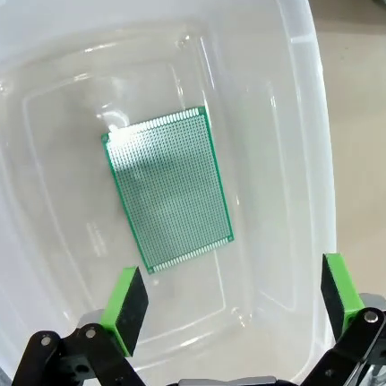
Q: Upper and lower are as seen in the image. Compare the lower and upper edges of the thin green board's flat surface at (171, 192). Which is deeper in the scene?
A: lower
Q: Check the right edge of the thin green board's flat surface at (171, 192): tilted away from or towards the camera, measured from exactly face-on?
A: away
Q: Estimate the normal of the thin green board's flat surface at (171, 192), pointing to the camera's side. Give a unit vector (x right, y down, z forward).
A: (0.31, 0.28, -0.91)
